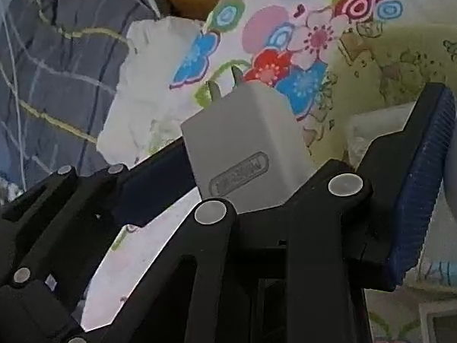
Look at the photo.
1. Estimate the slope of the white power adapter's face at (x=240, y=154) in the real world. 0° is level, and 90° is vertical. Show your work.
Normal (right, down, forward): x=-0.62, y=-0.14, z=-0.77
Up: x=-0.57, y=-0.40, z=-0.72
Result: 15 degrees
